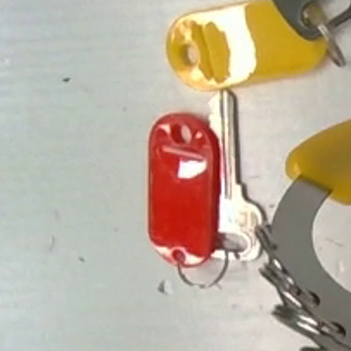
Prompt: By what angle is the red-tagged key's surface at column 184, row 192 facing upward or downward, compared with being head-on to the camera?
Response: 9 degrees down

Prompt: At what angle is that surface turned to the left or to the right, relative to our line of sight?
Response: 29 degrees left

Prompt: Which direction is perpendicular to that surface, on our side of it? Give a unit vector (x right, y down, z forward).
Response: [-0.49, 0.12, -0.87]

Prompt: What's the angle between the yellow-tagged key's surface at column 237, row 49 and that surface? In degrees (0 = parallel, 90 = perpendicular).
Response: 1 degree

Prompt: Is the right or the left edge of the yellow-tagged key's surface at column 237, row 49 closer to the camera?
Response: Right

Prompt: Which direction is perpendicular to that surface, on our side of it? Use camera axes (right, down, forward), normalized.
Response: [-0.50, 0.13, -0.86]

